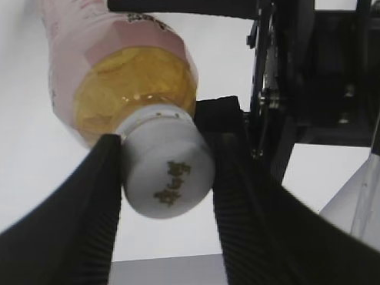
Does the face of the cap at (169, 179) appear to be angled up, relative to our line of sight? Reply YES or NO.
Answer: NO
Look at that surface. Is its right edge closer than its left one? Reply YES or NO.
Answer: NO
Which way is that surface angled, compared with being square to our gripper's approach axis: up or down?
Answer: up
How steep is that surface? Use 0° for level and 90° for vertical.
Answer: 25°
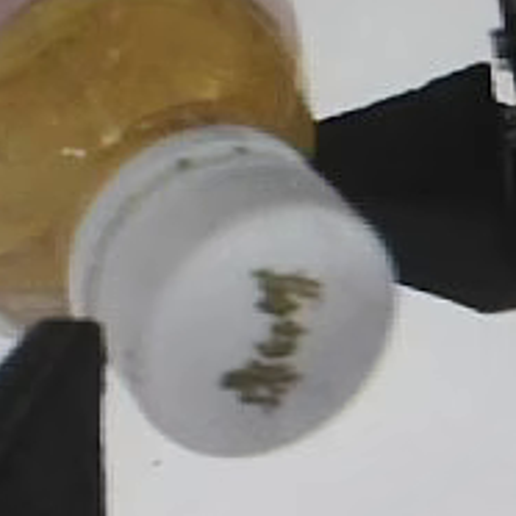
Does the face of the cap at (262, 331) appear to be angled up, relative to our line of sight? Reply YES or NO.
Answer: NO
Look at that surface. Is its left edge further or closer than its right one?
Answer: closer
